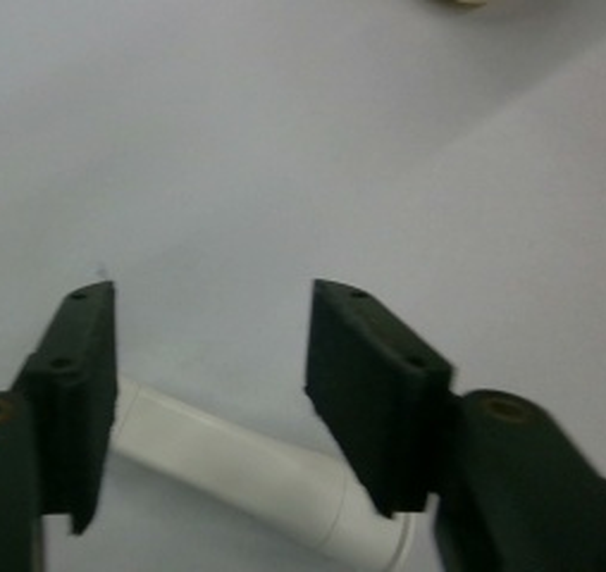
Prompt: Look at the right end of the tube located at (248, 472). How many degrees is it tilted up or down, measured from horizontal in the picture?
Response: 25 degrees down

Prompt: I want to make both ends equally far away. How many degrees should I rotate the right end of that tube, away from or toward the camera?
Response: Turn it 9 degrees toward the camera

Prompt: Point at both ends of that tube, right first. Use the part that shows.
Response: (408, 546) and (110, 407)

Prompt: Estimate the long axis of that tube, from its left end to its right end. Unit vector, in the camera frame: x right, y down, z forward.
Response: [0.91, 0.39, 0.11]

